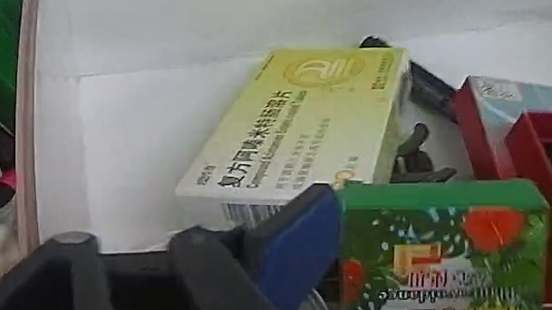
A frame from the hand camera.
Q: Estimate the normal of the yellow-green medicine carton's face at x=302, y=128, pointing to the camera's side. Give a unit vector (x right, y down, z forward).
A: x=-0.16, y=-0.85, z=-0.51
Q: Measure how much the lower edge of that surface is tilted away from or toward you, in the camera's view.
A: toward me by 61 deg
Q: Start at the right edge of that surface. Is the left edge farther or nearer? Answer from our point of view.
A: farther
